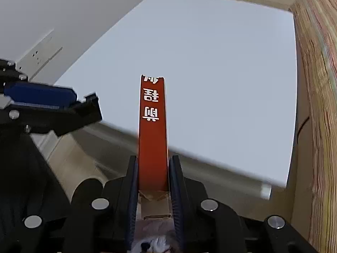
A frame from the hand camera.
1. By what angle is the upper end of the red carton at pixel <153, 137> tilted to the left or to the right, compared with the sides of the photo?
1° left
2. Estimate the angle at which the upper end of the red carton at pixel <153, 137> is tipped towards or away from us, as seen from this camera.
28° away
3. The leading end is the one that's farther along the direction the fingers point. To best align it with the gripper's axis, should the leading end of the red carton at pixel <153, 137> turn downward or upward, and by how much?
turn it 42° down
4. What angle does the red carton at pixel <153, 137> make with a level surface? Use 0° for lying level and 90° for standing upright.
6°
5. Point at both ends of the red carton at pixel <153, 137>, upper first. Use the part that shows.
<152, 75> and <154, 199>
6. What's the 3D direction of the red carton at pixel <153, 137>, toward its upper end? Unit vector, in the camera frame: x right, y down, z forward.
(-0.05, -0.88, 0.48)
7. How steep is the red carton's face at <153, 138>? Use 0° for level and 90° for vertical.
15°
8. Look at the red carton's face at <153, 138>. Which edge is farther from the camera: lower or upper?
upper
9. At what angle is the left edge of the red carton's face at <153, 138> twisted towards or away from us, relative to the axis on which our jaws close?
5° towards
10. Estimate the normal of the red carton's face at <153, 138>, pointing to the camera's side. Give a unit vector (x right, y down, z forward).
(0.15, -0.48, -0.86)
